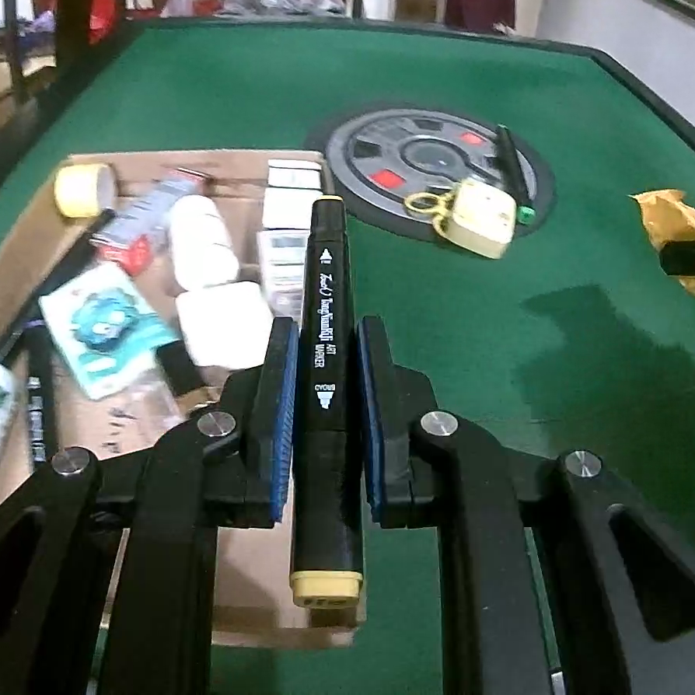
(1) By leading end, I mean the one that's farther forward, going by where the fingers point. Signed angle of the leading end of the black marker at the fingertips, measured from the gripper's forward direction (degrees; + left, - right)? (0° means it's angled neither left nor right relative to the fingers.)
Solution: -1
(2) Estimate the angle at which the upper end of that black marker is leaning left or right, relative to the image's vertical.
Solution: 0 deg
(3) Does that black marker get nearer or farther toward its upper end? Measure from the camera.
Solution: Farther
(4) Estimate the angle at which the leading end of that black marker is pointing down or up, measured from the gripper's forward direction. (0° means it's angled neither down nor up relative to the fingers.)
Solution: Up by 18 deg
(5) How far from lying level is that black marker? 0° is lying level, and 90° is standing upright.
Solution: 6 deg
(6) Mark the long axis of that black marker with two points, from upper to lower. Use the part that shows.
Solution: (327, 197) and (325, 607)
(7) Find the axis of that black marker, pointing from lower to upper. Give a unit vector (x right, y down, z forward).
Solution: (-0.03, -0.75, 0.66)
